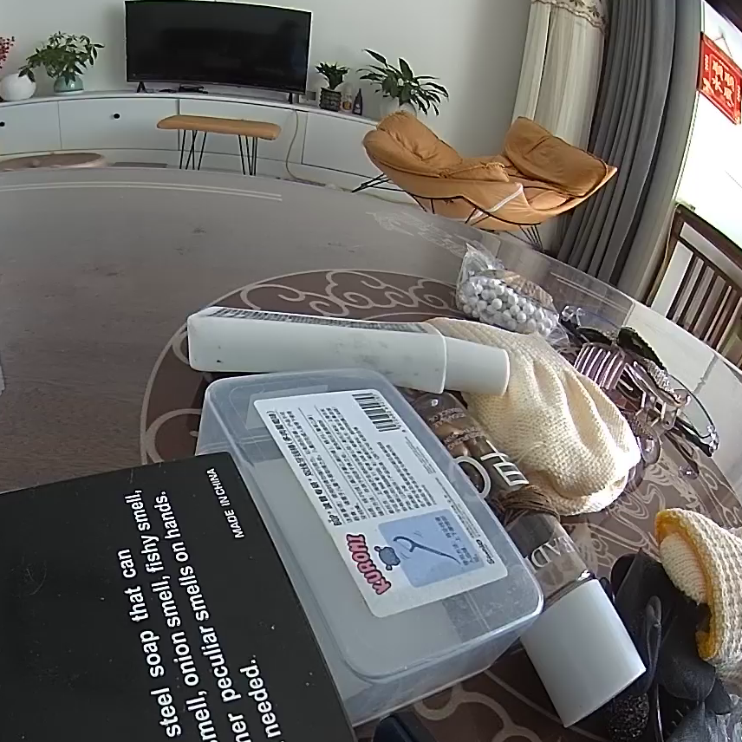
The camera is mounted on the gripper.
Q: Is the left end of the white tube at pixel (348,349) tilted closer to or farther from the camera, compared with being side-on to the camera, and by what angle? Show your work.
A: Ends: left (184,336); right (509,376)
Axis, right to left (right, down, forward): x=-0.99, y=-0.10, z=-0.09
Result: 3° closer
